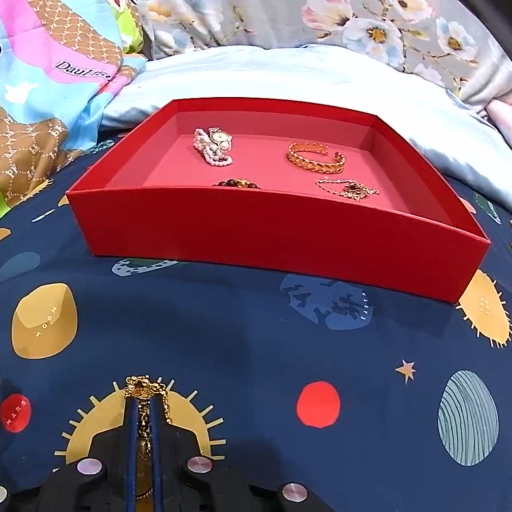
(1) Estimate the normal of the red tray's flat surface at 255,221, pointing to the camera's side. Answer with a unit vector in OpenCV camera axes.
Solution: (-0.09, 0.65, -0.75)
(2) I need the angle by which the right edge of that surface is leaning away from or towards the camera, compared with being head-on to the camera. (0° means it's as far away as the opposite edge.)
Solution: 5 deg towards.
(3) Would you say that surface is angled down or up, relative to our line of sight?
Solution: Down.
